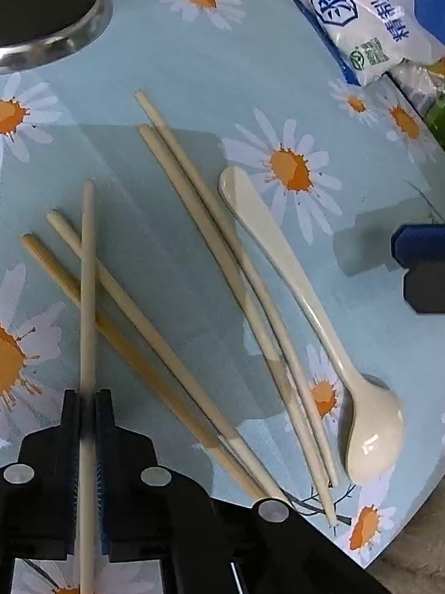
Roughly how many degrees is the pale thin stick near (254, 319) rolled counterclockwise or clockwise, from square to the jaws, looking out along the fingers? 28 degrees CCW.
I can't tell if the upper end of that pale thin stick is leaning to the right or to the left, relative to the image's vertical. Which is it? Left.
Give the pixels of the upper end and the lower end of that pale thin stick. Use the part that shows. (143, 125) and (333, 525)
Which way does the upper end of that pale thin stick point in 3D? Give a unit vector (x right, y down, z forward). [-0.46, -0.89, 0.01]
